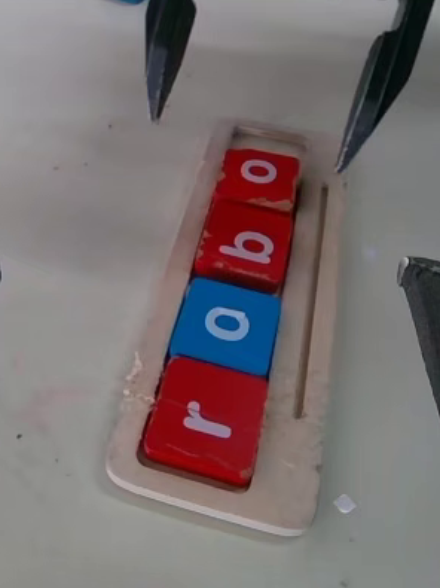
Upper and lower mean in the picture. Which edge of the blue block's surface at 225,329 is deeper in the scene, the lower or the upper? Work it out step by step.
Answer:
Normal (right, down, forward): (0.11, -0.59, -0.80)
Result: Upper
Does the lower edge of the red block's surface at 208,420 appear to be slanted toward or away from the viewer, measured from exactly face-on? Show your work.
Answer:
Normal (right, down, forward): (0.12, -0.54, -0.83)
Result: Toward
